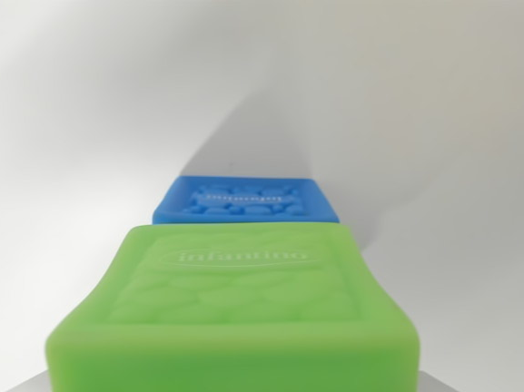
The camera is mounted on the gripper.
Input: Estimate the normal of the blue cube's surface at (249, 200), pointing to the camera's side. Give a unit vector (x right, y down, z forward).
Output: (0.04, -0.97, -0.26)
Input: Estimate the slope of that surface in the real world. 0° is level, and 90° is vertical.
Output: 89°
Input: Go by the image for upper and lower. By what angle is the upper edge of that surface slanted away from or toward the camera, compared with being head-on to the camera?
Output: away from the camera by 74°
